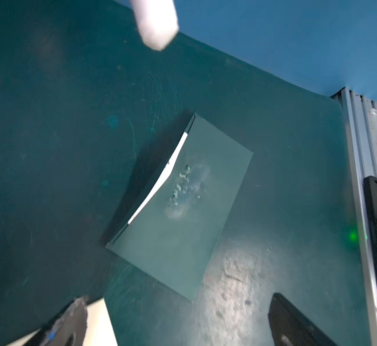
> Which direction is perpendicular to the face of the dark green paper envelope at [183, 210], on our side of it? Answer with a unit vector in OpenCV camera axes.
[0.29, -0.41, -0.86]
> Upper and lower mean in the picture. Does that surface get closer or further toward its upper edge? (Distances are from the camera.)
Further
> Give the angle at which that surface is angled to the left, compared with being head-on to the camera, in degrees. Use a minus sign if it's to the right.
-16
